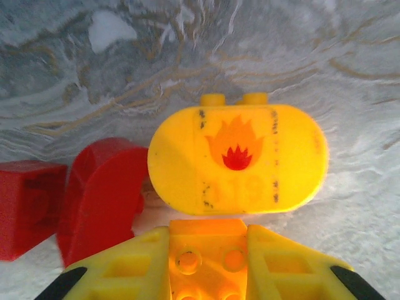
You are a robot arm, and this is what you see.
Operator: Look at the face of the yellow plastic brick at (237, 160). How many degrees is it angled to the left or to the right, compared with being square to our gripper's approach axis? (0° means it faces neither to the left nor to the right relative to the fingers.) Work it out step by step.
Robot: Normal (right, down, forward): (0.02, 0.03, -1.00)
Fingers: (0.02, -0.43, 0.90)
Result: Right by 3 degrees.
